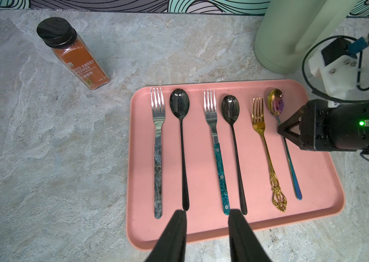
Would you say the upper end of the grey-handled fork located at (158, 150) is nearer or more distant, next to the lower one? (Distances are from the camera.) More distant
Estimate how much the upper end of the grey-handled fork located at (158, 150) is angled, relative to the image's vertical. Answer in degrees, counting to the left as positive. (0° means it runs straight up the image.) 0
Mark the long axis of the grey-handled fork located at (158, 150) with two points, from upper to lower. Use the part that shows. (158, 87) and (157, 219)
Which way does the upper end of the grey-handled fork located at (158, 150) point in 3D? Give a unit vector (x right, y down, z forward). (-0.05, -0.93, 0.37)
